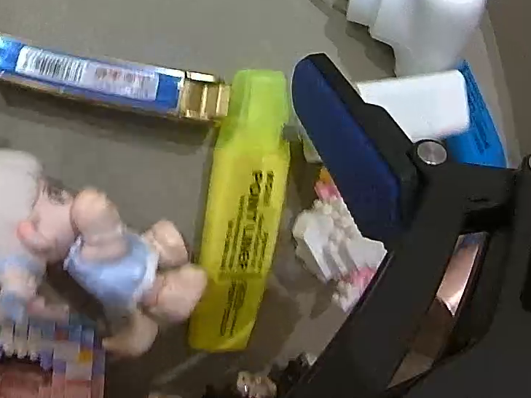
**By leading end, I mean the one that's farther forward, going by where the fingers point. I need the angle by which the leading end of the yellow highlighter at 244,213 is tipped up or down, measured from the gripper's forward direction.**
up by 49°

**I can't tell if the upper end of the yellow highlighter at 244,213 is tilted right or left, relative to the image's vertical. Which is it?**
right

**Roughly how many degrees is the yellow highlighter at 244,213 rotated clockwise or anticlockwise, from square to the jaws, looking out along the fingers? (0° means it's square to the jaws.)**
clockwise by 10°

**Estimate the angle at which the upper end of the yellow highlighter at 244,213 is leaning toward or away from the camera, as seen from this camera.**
toward by 10°

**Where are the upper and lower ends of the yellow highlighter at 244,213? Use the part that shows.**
258,70 and 217,351

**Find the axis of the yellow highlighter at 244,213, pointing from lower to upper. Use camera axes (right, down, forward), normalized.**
x=0.08, y=-0.99, z=-0.12

